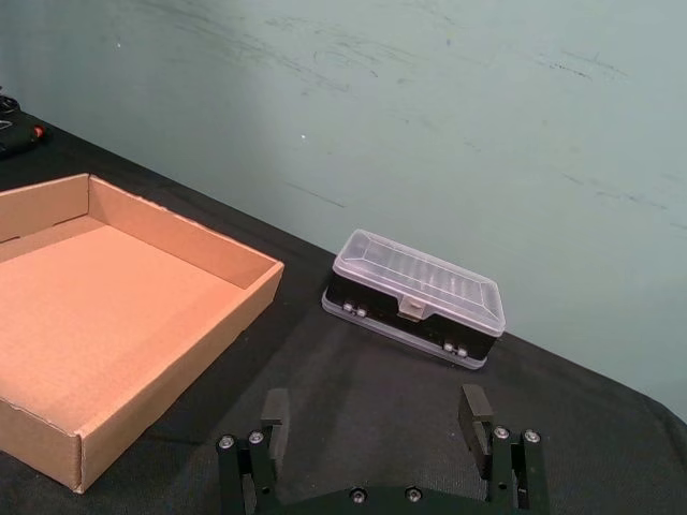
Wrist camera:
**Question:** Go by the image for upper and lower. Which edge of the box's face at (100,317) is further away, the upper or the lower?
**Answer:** Upper

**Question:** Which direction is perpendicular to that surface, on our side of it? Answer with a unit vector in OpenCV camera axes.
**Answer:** [0.31, -0.84, -0.45]

